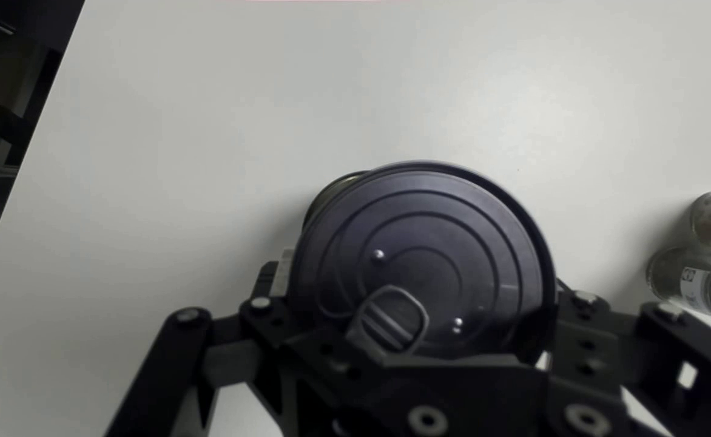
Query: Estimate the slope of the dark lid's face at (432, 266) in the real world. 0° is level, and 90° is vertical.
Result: 6 degrees
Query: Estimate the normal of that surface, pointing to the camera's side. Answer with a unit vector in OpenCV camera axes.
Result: (0.01, -0.05, -1.00)
